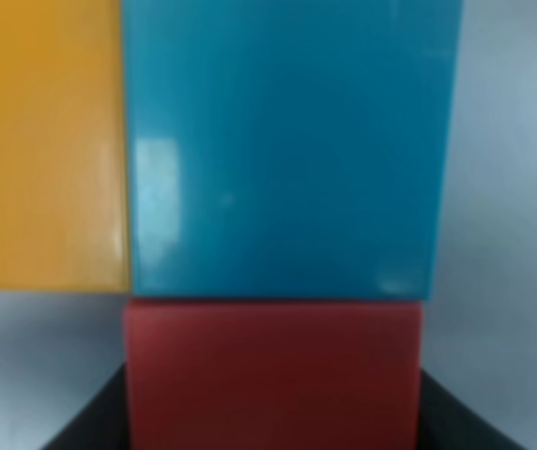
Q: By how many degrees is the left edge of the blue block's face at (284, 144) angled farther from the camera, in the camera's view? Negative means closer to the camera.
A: -3
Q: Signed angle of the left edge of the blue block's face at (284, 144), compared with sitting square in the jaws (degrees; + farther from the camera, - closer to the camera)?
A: 4
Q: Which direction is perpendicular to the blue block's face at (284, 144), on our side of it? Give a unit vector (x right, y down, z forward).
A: (0.02, 0.21, -0.98)
